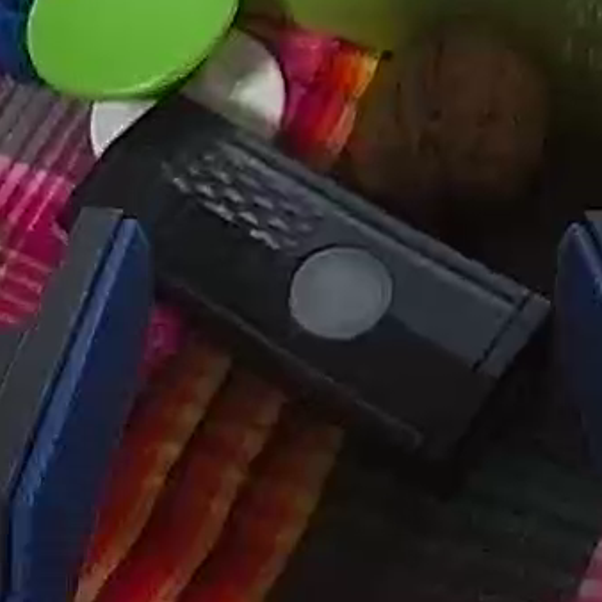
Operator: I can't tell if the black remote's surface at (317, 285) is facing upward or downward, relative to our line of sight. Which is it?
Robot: upward
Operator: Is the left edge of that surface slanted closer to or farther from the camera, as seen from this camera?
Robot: farther from the camera
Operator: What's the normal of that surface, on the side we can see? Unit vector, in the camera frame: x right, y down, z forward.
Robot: [-0.15, -0.39, -0.91]
